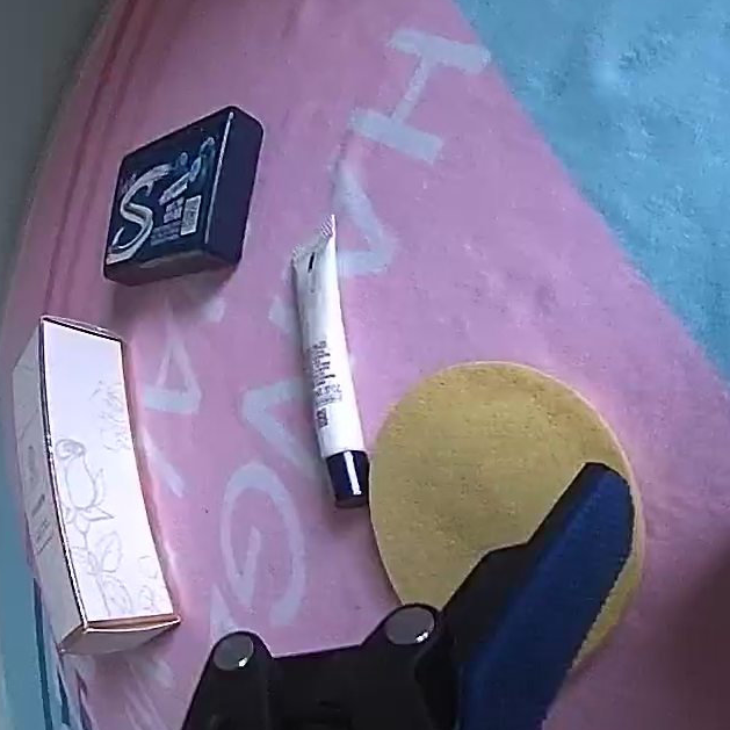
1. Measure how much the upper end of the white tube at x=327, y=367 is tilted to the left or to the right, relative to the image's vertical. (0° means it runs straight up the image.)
Left by 9 degrees.
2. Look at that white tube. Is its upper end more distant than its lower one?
Yes.
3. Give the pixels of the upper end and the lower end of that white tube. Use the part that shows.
x=313, y=224 and x=356, y=508
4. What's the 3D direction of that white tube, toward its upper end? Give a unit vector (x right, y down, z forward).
[-0.16, -0.89, 0.42]
